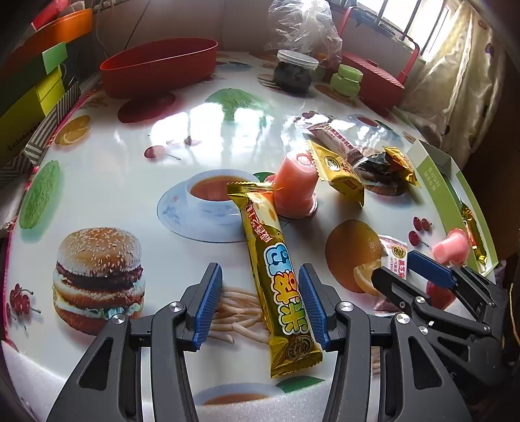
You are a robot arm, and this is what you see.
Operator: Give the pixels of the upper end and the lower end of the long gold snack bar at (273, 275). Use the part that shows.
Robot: (249, 178) and (297, 371)
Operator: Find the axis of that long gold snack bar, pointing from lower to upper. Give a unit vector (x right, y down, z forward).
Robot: (-0.23, -0.87, 0.43)
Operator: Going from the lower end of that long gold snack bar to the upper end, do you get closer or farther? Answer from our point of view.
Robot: farther
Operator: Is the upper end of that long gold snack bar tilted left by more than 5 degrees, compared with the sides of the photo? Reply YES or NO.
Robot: YES
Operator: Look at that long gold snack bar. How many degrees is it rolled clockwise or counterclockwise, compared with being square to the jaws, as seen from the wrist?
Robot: 17 degrees counterclockwise
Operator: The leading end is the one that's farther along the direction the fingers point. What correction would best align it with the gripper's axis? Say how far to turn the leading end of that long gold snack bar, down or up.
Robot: turn it 50 degrees down
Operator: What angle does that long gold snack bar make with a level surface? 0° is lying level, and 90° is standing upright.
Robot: 2 degrees
